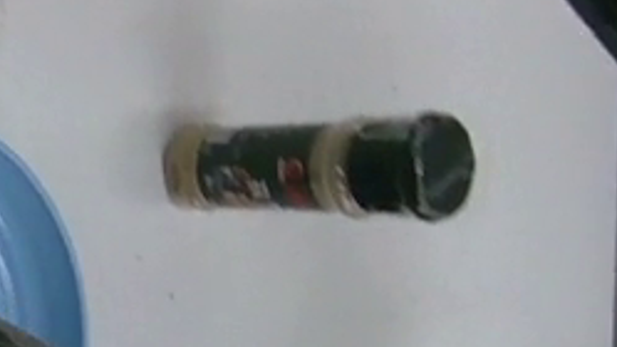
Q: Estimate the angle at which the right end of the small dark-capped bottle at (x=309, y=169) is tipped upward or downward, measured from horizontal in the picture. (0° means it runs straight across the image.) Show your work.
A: Ends: right (x=474, y=170); left (x=164, y=167)
Result: 1 degree down
